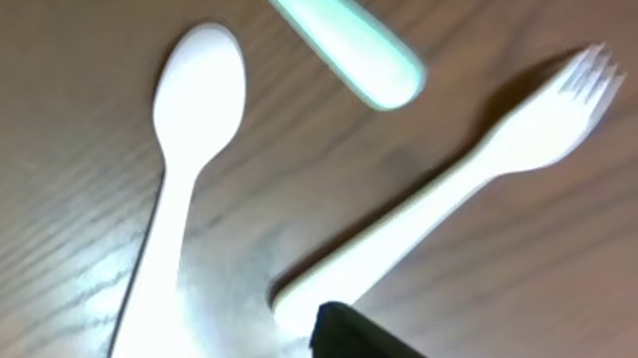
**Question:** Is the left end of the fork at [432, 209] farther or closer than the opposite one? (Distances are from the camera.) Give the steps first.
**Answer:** Ends: left [278, 322]; right [632, 63]
Axis, right to left (right, down, forward): x=-0.77, y=0.64, z=-0.08
Result: Closer.

